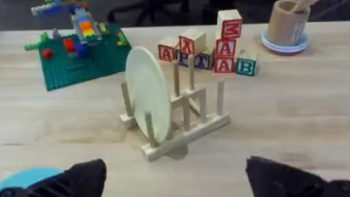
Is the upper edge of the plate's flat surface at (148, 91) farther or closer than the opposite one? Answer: closer
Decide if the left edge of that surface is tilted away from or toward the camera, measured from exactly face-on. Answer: away from the camera
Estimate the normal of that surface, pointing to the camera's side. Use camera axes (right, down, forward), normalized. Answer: (-0.84, 0.23, -0.50)
